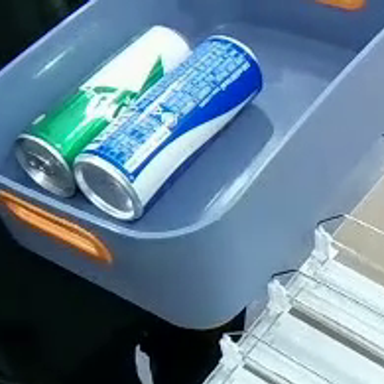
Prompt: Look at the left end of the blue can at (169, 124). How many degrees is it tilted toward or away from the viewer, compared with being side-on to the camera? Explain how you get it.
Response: Ends: left (90, 201); right (250, 51)
Axis, right to left (right, down, forward): x=-0.60, y=0.65, z=-0.47
Result: Toward the viewer by 31 degrees.

